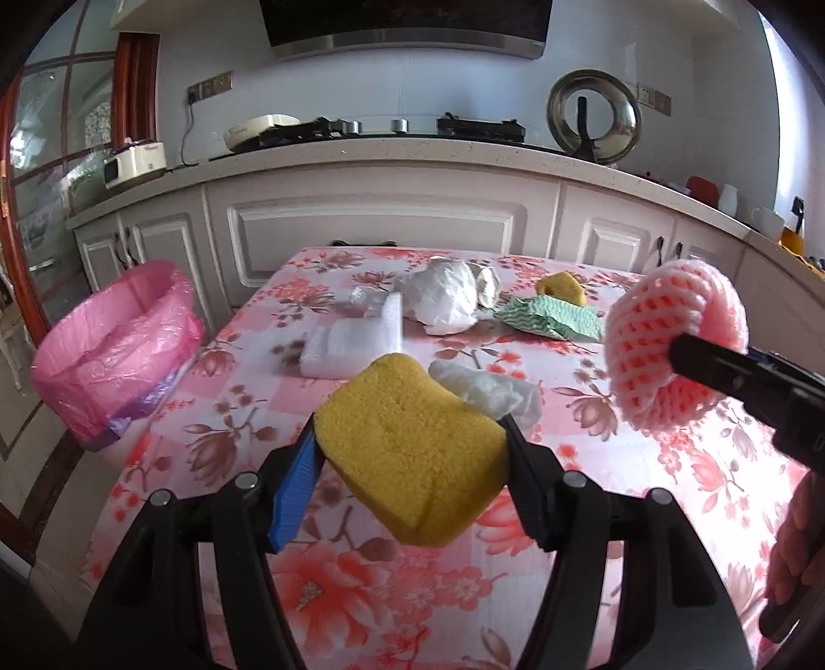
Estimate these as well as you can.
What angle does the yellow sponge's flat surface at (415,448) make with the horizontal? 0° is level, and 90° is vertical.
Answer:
19°.
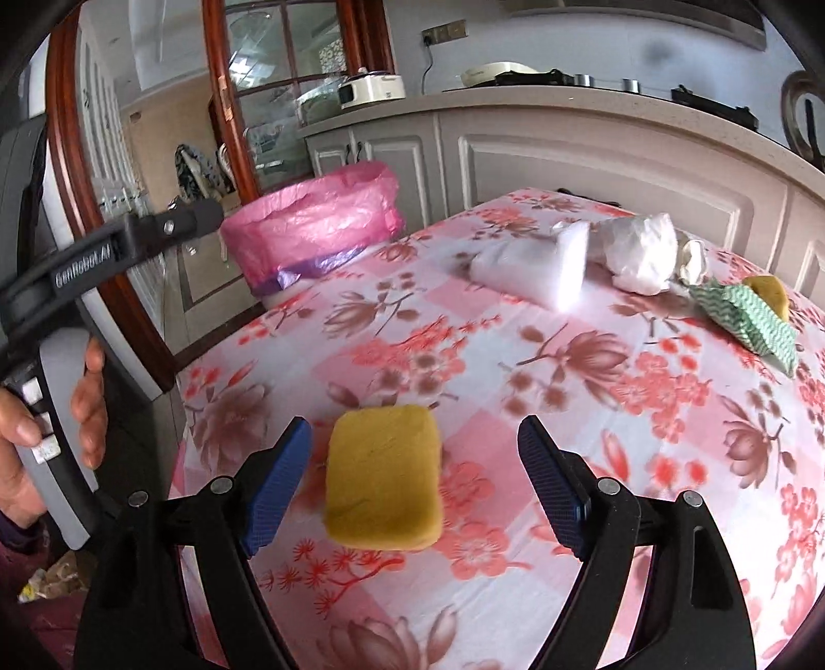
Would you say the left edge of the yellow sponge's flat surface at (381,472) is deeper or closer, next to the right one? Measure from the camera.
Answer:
Deeper.
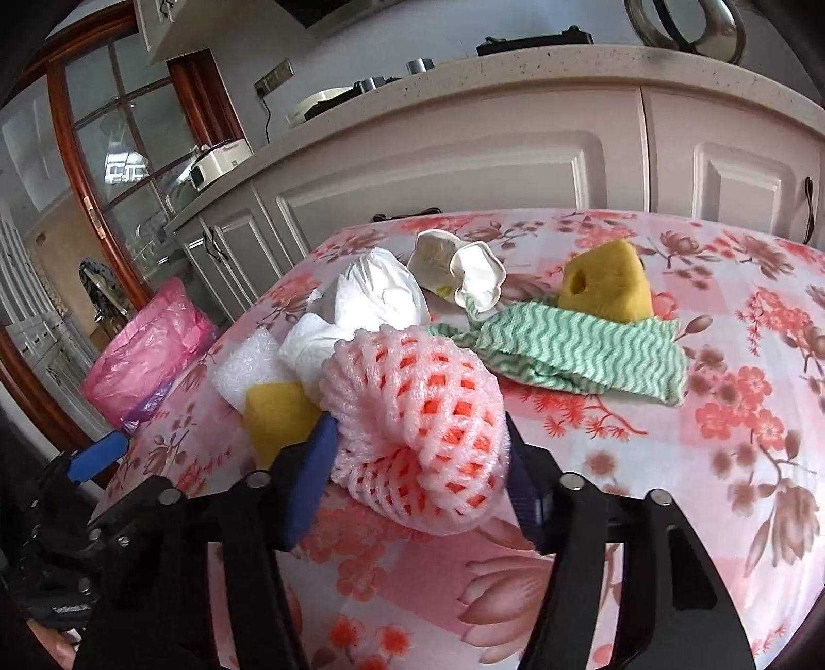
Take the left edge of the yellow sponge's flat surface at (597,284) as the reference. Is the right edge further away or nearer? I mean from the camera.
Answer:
Nearer.
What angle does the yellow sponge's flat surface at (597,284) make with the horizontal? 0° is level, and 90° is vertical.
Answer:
30°.
